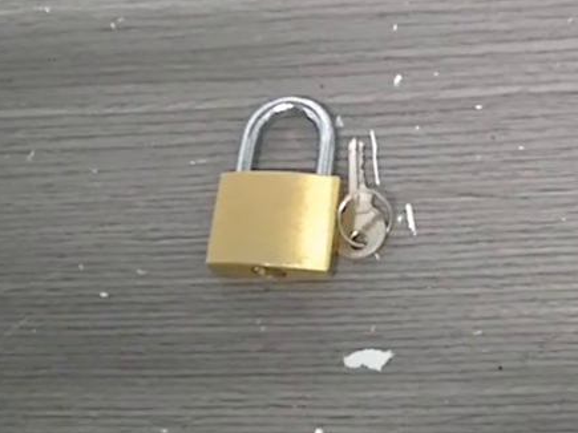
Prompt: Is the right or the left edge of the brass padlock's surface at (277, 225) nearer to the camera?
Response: right

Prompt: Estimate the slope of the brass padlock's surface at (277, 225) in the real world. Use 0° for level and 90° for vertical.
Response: 2°

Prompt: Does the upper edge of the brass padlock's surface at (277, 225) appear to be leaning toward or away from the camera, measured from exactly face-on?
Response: away

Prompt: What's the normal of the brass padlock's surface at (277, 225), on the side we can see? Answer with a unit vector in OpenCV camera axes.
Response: x=-0.27, y=-0.37, z=-0.89

